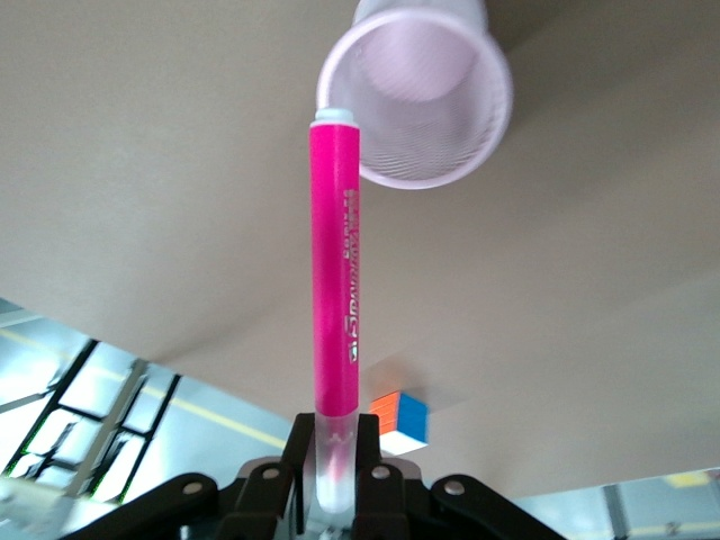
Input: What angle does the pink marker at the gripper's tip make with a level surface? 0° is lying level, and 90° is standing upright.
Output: 31 degrees
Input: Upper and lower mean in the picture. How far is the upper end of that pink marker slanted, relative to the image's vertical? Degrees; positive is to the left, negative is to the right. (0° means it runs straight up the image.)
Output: 0
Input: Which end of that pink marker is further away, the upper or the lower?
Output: Lower
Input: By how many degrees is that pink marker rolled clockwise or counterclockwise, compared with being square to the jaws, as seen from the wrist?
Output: CW by 2 degrees
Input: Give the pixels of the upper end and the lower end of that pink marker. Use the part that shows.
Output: (336, 108) and (337, 512)
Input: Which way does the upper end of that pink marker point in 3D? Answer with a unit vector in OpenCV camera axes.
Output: x=0.01, y=-0.96, z=-0.28
